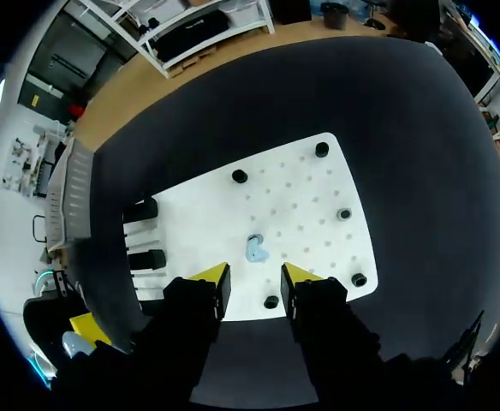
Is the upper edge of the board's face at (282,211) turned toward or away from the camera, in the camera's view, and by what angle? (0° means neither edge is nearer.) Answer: Away from the camera by 5°
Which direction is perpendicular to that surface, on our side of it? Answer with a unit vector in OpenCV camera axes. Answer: (-0.30, -0.13, -0.95)
